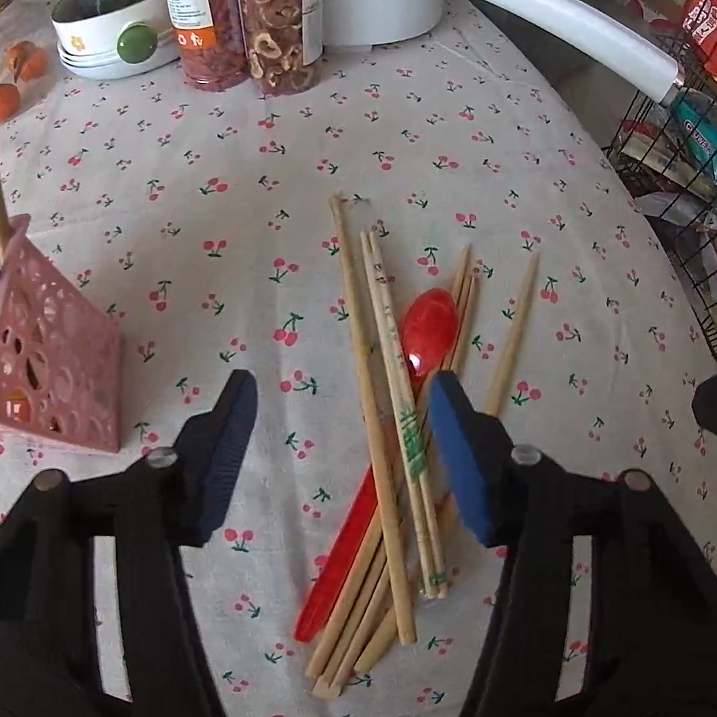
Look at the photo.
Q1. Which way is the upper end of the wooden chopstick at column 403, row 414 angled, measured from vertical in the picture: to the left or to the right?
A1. left

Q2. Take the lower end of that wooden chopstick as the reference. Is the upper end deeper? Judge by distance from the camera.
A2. yes

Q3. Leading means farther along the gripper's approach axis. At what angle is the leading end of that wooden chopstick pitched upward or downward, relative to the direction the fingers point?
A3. up by 44 degrees

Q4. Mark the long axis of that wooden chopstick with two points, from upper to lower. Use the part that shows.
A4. column 367, row 230 and column 432, row 595

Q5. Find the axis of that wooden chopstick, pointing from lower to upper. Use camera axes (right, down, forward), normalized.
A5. [-0.15, -0.94, 0.32]

